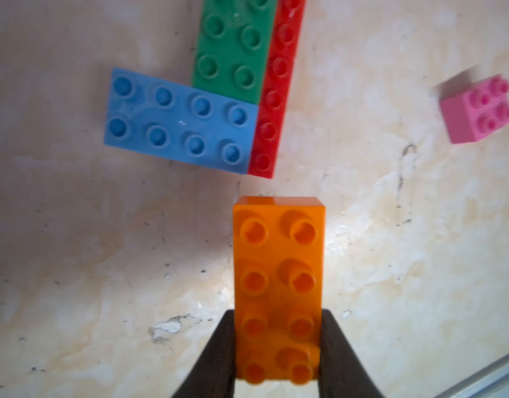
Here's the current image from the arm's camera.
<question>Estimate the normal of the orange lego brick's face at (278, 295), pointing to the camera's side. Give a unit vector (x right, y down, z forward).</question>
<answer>(-0.09, 0.10, -0.99)</answer>
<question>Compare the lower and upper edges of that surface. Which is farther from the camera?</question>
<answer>The lower edge</answer>
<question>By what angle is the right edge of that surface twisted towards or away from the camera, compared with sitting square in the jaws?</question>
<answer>Away from the camera by 1°</answer>
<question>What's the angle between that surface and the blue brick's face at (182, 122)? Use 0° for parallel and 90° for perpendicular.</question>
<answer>9°</answer>
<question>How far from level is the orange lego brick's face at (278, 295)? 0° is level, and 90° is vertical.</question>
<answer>9°</answer>
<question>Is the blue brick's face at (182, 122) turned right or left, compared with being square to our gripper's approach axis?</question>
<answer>Right</answer>
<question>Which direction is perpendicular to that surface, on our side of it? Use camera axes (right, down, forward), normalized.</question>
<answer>(0.07, 0.13, -0.99)</answer>
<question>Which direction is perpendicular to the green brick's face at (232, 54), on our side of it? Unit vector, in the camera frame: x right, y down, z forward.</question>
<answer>(0.08, 0.14, -0.99)</answer>
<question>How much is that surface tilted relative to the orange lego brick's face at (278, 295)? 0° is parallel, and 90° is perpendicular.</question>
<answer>10°</answer>
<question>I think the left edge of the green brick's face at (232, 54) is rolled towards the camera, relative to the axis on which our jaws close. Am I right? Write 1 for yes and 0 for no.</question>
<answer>1</answer>
